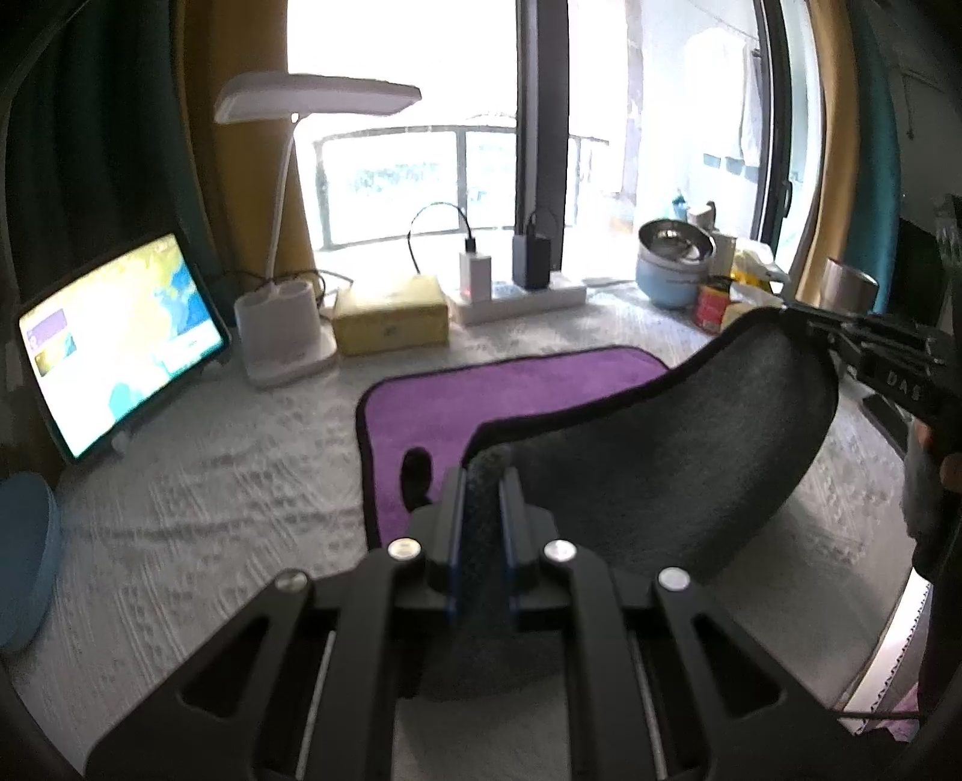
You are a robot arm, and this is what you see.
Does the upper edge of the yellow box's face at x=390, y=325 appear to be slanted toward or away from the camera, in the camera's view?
Toward.
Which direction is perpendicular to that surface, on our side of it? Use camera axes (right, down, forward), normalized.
x=0.25, y=0.55, z=-0.79
